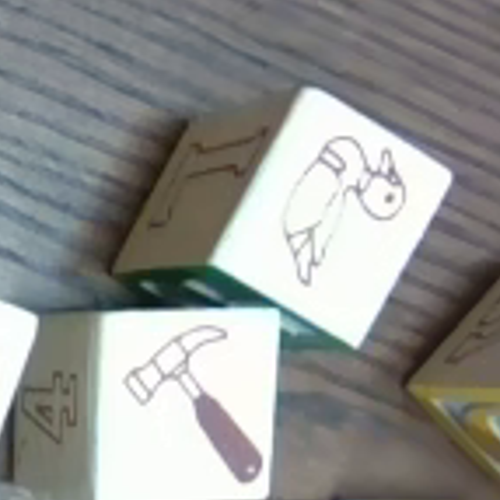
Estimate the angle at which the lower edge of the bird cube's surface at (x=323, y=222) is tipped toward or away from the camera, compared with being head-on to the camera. toward by 5 degrees
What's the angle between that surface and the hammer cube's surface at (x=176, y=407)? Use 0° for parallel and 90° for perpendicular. 1 degree
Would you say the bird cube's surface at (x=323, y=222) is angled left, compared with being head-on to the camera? no
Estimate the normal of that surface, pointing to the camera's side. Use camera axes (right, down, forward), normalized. x=0.58, y=-0.05, z=-0.81
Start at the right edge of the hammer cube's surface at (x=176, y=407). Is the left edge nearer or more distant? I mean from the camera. nearer
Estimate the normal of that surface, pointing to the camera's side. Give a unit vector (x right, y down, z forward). x=0.58, y=-0.04, z=-0.81
